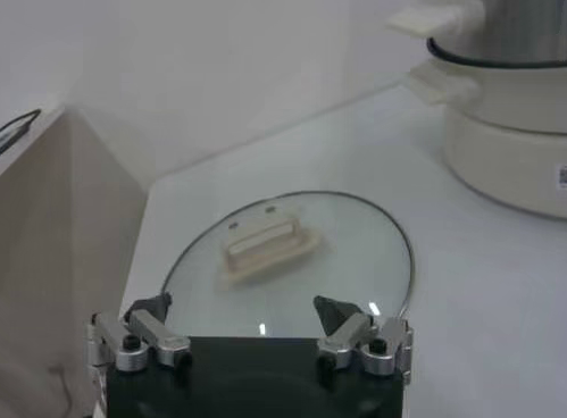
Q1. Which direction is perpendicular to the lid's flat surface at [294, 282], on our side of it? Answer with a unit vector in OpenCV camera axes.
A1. x=-0.28, y=-0.76, z=-0.59

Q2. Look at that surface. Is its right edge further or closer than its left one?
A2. Closer.

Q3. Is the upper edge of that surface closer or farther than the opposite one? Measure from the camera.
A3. Farther.

